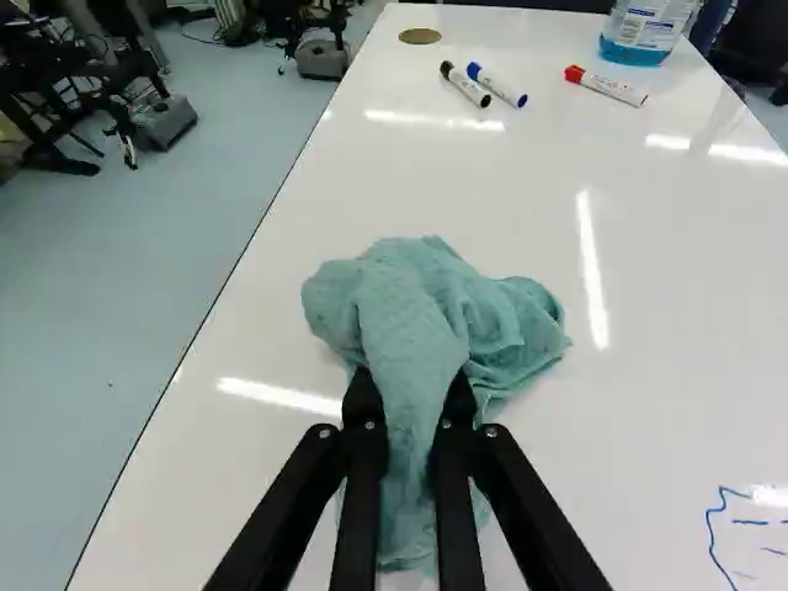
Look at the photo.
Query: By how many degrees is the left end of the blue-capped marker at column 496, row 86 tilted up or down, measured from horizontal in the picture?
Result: Up by 36 deg.
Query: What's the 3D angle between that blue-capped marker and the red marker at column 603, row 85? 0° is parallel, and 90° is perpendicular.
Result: 16 deg.
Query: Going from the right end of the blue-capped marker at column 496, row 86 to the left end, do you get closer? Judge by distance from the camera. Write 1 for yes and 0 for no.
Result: 0
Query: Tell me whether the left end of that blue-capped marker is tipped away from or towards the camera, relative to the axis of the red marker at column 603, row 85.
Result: Away.
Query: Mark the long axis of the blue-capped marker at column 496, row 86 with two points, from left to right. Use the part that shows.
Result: column 468, row 65 and column 524, row 106
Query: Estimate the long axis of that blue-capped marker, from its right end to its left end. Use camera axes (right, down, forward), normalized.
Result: x=-0.45, y=-0.75, z=0.48
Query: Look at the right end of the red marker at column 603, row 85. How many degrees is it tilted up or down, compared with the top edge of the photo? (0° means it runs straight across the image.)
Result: Down by 20 deg.
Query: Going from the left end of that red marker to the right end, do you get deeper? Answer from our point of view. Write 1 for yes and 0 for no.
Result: 0
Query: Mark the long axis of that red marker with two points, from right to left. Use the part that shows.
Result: column 644, row 100 and column 564, row 71
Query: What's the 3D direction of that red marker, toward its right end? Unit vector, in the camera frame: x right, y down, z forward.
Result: x=0.67, y=0.60, z=-0.44
